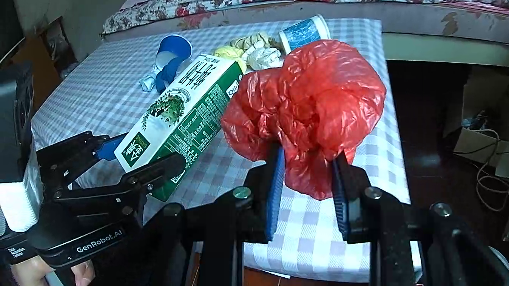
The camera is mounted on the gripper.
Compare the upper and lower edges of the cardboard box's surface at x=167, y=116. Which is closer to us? Lower
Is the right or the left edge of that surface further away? Left
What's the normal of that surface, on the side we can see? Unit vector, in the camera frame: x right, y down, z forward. [-0.36, -0.47, -0.81]
